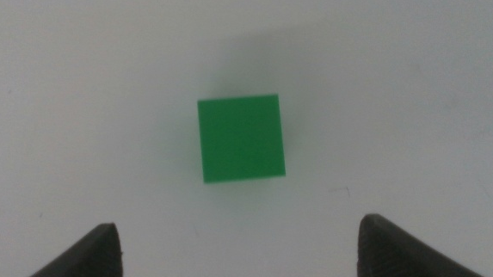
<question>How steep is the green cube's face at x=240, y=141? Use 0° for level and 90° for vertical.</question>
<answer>2°</answer>
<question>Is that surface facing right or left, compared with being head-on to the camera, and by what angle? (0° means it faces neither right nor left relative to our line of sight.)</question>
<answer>right by 7°</answer>
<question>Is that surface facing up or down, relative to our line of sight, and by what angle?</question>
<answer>up by 7°</answer>
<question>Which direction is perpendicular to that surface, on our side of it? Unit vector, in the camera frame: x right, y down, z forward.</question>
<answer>x=0.14, y=-0.12, z=-0.98</answer>
